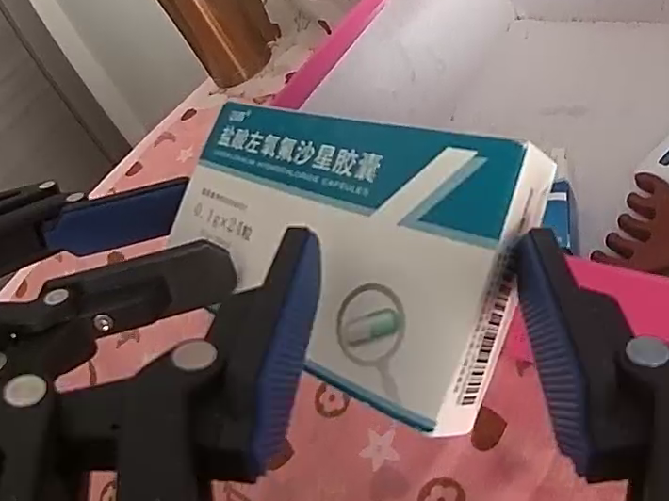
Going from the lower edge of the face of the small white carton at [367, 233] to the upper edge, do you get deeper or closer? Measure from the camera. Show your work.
Normal (right, down, forward): x=-0.64, y=-0.18, z=-0.75
Result: Deeper.
